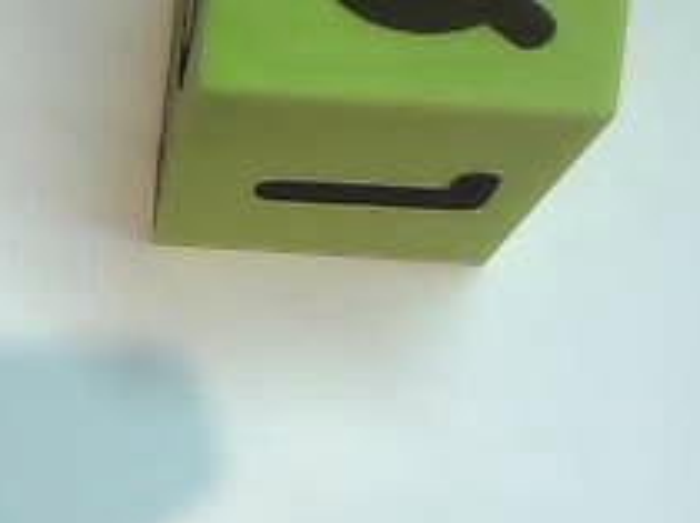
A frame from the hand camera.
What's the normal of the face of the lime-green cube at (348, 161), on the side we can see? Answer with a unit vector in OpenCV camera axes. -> (-0.06, 0.93, -0.35)
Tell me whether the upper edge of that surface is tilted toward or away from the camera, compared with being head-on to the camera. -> toward the camera
